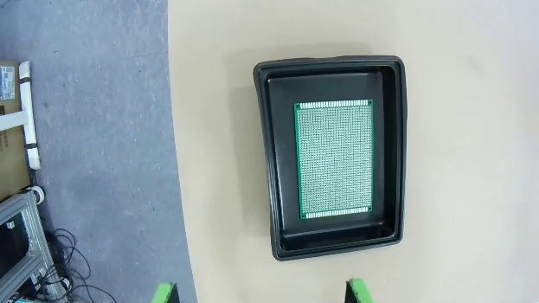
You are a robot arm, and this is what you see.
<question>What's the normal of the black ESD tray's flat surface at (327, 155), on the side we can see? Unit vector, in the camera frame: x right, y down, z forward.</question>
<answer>x=0.06, y=0.21, z=-0.98</answer>
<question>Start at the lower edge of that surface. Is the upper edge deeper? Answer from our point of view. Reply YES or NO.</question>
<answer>NO</answer>
